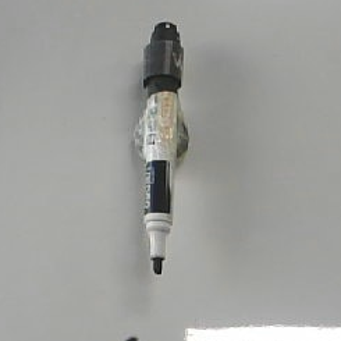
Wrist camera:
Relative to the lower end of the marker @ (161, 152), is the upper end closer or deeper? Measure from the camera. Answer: Deeper.
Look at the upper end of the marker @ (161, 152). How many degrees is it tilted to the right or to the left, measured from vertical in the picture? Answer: Right by 2 degrees.
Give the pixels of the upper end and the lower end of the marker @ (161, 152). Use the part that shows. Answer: (166, 22) and (157, 273)
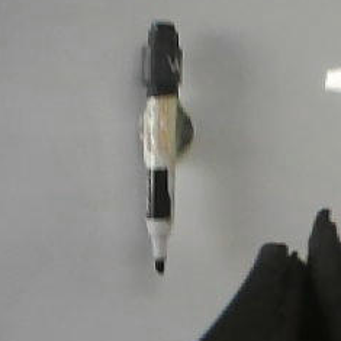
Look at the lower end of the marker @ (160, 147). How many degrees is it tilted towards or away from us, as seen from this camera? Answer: 0 degrees.
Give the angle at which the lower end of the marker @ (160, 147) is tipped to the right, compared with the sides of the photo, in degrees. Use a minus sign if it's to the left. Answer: -1
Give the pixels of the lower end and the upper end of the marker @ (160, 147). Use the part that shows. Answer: (158, 273) and (162, 22)
